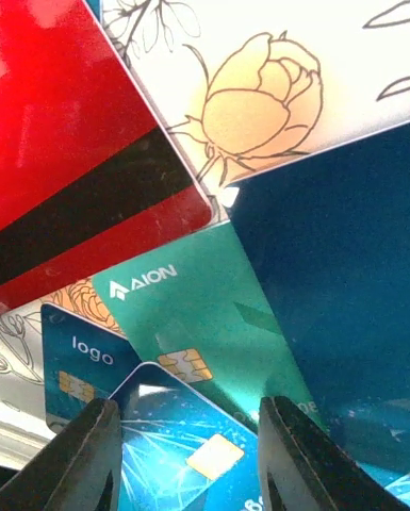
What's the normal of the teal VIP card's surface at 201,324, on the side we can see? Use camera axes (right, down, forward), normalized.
(-0.37, 0.50, -0.78)
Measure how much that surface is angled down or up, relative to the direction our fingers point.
7 degrees down
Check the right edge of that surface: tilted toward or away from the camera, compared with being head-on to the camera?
toward
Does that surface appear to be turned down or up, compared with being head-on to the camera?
down
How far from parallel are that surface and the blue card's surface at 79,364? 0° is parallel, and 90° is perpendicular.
1 degree
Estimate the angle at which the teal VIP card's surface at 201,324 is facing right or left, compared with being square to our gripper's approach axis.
22 degrees left
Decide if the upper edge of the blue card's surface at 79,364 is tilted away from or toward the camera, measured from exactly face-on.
toward
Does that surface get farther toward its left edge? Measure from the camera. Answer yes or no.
yes
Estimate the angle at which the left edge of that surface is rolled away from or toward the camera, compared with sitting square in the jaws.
23 degrees away
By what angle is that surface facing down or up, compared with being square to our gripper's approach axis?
7 degrees down
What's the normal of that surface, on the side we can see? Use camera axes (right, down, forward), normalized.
(-0.38, 0.49, -0.78)
